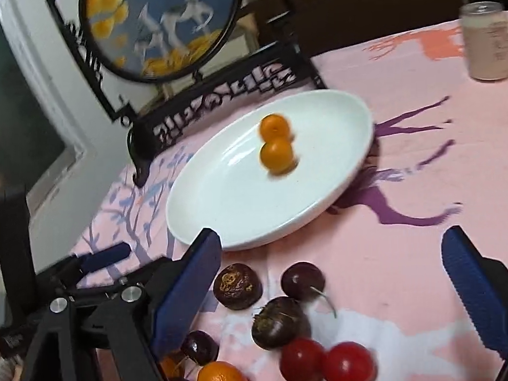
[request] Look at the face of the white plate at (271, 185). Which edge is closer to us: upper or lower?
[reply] the lower edge
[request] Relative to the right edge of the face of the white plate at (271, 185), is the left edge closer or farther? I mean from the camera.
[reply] farther
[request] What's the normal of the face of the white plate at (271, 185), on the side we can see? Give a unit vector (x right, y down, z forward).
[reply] [-0.51, -0.66, -0.55]
